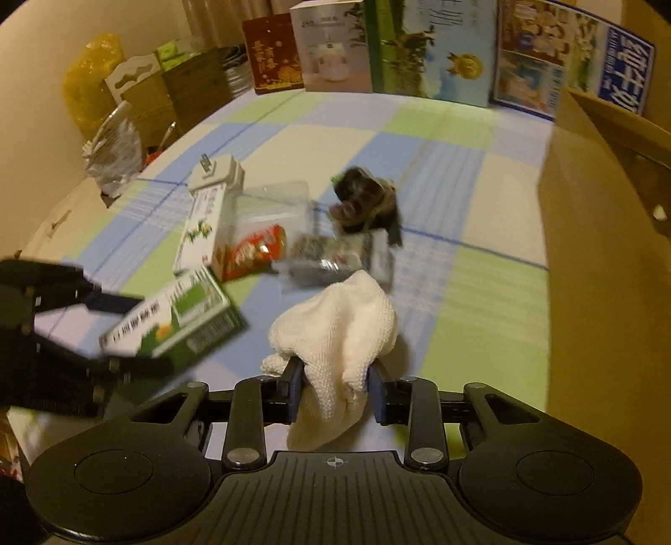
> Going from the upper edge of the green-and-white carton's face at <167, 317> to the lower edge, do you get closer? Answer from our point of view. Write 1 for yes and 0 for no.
1
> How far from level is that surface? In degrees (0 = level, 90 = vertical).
3 deg.
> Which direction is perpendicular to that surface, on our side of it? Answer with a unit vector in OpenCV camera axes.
x=-0.06, y=-0.62, z=-0.78
